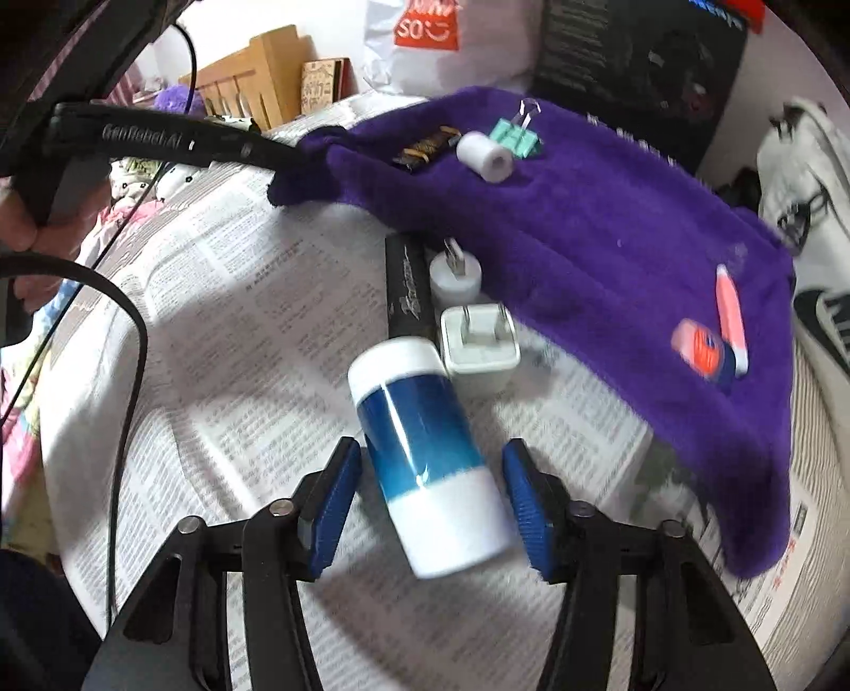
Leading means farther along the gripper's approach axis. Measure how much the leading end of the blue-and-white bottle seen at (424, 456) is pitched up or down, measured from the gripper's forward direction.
Up by 48 deg.

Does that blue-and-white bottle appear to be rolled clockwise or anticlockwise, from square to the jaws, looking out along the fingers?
Anticlockwise.

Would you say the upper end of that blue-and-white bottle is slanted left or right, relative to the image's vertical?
Left.

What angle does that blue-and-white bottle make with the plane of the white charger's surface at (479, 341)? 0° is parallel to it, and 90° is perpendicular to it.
0 deg.

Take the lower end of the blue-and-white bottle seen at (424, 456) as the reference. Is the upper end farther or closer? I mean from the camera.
Farther.

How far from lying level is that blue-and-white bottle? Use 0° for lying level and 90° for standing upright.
2 deg.

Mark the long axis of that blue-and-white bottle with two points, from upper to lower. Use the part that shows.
(384, 341) and (468, 568)

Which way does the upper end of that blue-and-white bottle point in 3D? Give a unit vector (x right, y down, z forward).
[-0.33, -0.82, 0.47]

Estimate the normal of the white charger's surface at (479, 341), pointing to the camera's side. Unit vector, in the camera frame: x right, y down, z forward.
[-0.05, -0.49, -0.87]

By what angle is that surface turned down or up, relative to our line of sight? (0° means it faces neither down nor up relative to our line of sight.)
Up by 30 deg.

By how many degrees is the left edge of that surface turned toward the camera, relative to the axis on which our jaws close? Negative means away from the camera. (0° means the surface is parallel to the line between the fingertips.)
-2

